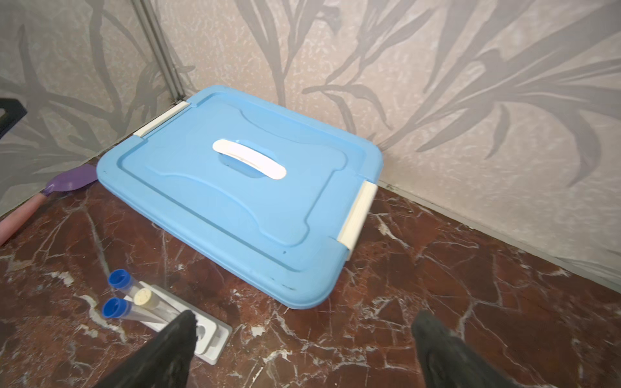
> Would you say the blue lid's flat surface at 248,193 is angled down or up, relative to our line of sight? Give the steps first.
Normal (right, down, forward): x=0.08, y=-0.61, z=-0.79
Result: Up
